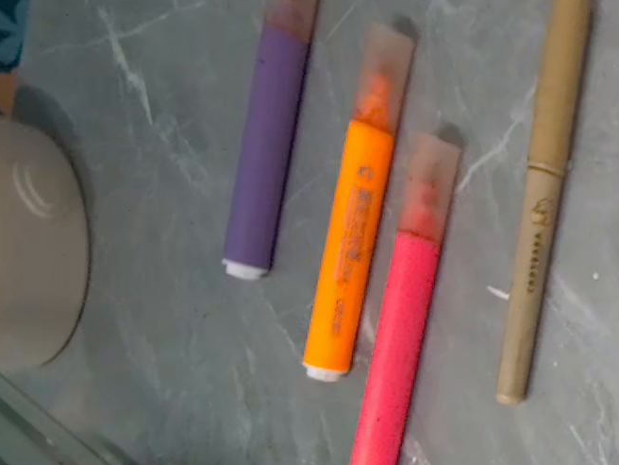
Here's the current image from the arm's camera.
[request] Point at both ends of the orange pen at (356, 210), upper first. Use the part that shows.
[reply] (392, 29) and (323, 380)
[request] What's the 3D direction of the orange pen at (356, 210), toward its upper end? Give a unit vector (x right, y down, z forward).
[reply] [0.24, -0.97, -0.05]
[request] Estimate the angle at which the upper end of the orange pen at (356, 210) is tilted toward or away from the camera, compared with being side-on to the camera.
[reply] 1 deg toward
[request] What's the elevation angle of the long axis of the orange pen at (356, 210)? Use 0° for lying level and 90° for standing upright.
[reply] 1 deg
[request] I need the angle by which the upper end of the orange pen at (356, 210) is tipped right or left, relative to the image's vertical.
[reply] 11 deg right
